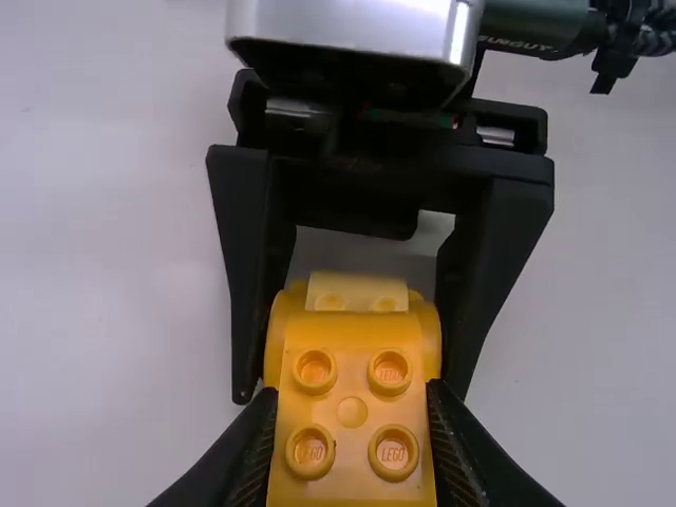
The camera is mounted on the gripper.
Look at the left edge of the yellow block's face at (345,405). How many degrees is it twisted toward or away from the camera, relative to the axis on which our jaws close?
Toward by 1 degree

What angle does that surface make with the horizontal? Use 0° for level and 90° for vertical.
3 degrees

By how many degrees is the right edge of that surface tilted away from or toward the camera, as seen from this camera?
Away by 1 degree

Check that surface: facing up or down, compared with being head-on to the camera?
Up

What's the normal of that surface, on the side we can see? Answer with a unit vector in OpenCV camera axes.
x=0.00, y=-0.60, z=-0.80

